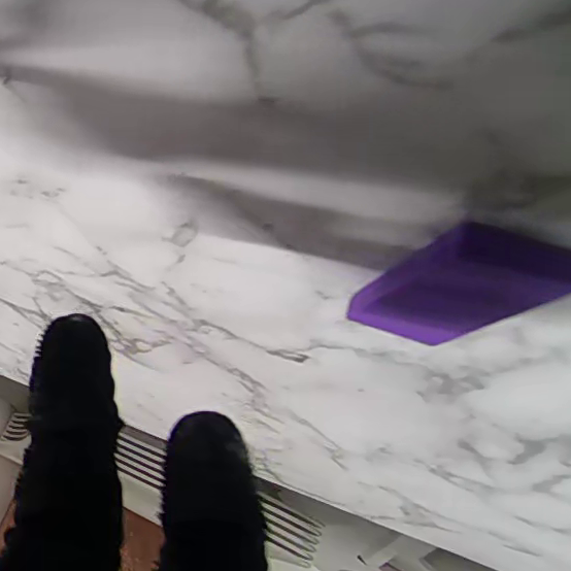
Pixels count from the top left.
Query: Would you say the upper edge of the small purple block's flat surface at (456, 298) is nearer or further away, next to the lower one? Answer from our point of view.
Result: Nearer
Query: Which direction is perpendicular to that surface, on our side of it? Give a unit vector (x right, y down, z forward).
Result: [-0.27, 0.85, -0.45]
